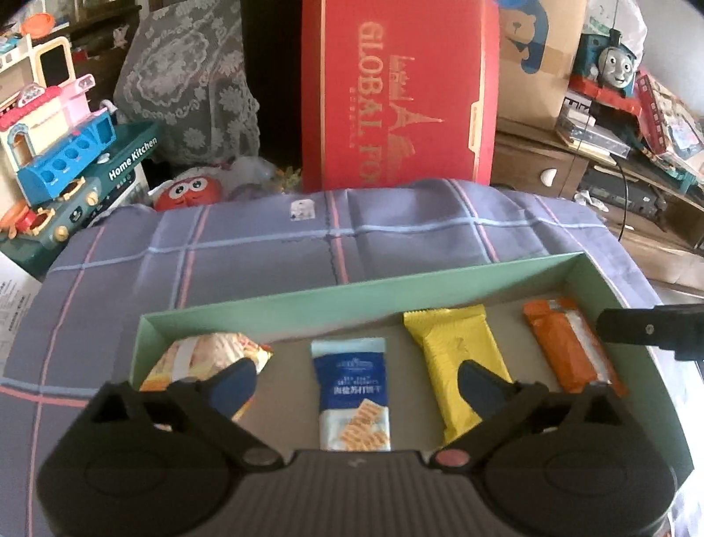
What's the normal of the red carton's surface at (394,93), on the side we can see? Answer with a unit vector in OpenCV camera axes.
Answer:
x=0.04, y=0.48, z=-0.87
